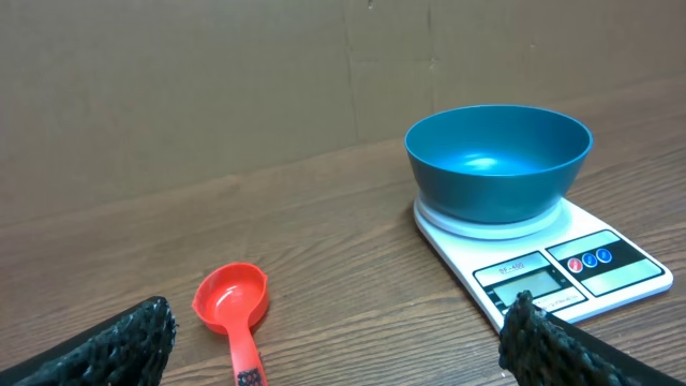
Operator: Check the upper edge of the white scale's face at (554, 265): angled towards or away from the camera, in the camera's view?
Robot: away
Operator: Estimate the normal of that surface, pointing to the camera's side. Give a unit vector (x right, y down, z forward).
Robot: (-0.12, -0.79, -0.60)
